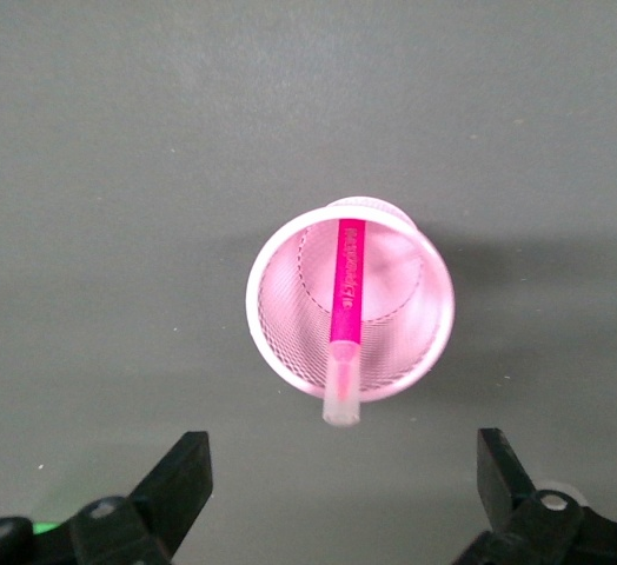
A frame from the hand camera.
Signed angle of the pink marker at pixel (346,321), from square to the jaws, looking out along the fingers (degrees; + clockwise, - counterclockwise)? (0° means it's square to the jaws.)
2
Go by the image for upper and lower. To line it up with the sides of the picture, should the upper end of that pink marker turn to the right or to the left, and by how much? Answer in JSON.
{"turn": "left", "degrees": 2}
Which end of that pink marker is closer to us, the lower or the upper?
lower
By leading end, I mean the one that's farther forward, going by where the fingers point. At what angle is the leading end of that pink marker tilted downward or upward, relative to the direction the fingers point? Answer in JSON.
{"direction": "up", "degrees": 58}
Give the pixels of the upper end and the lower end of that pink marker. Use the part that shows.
(350,219) and (342,425)
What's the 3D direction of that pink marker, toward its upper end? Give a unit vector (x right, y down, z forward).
[0.07, -0.89, 0.46]
